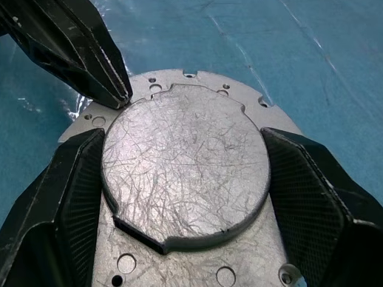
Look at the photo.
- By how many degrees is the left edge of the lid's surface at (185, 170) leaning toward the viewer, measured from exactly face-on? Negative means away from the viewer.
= 6
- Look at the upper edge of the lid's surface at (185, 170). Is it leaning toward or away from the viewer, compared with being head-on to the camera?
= Away from the viewer
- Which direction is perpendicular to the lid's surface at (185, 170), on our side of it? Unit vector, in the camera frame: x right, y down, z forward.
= x=0.10, y=-0.59, z=-0.80
